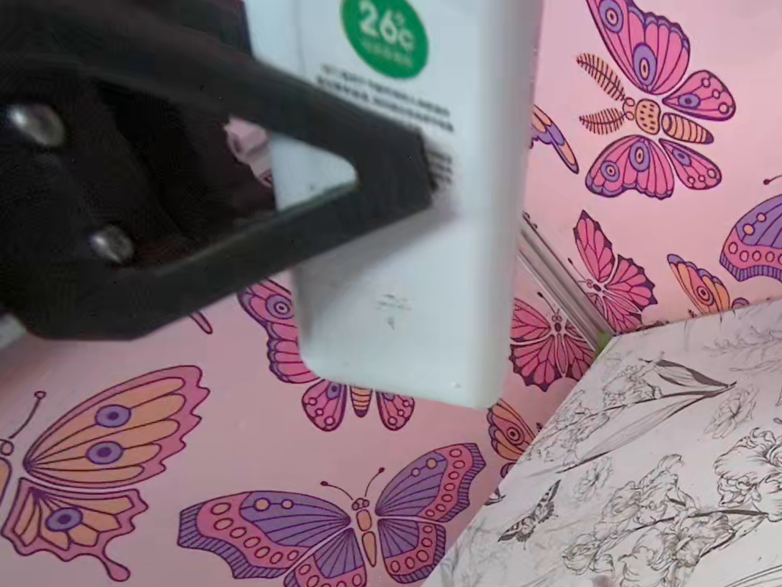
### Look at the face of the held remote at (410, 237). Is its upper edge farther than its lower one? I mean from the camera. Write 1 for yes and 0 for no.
0

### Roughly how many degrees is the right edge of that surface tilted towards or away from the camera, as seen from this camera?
towards by 23°

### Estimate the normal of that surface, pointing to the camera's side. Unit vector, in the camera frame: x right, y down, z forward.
[-0.37, 0.44, -0.82]

